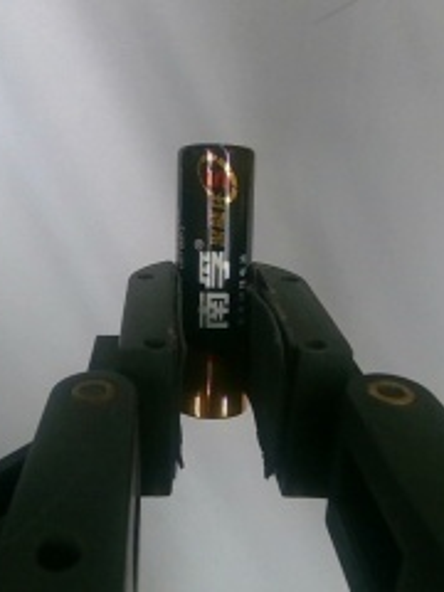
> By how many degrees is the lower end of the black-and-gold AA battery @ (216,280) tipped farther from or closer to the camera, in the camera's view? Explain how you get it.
Ends: lower (218,415); upper (213,143)
Axis, upper to lower (right, down, forward): x=0.01, y=0.99, z=0.13
Result: Farther from the camera by 6°.
